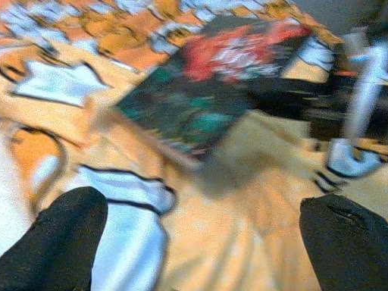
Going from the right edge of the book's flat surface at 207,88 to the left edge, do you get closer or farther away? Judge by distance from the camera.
Farther away

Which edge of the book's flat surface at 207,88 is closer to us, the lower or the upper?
Lower

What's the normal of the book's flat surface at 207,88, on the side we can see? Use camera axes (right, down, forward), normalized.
x=-0.23, y=-0.61, z=-0.76

